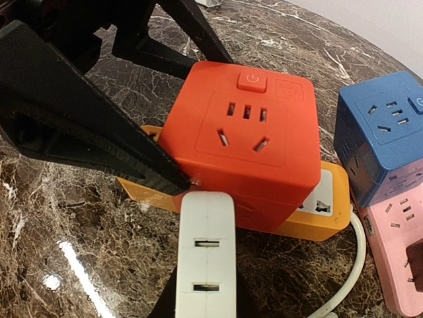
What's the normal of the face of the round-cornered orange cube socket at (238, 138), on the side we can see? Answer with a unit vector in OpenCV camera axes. [0.00, -0.52, -0.85]
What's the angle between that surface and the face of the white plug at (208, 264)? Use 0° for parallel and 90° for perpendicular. 2 deg.
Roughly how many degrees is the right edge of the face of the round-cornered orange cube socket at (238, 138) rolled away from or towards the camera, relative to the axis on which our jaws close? 1 deg towards.
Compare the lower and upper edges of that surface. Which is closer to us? Lower.
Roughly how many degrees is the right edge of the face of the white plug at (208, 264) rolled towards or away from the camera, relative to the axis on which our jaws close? 0 deg.
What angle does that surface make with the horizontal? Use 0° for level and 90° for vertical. 1 deg.
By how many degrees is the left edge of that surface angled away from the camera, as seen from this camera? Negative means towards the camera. -1
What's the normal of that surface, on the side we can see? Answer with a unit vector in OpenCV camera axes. [0.02, -0.54, -0.84]
